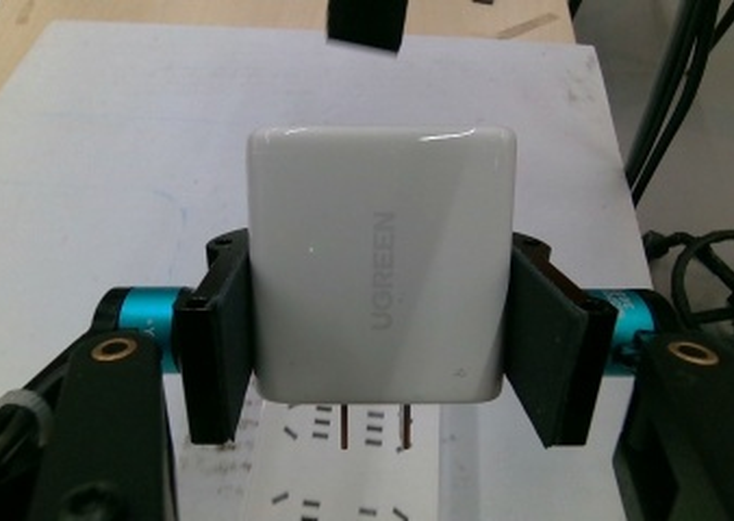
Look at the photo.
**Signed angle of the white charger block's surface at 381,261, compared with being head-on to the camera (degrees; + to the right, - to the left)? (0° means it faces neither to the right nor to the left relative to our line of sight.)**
7

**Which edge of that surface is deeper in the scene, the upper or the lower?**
the lower edge

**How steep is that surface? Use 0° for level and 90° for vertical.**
41 degrees

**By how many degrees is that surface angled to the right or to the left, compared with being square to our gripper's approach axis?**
0 degrees

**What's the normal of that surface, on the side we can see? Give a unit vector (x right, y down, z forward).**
(0.08, 0.19, -0.98)

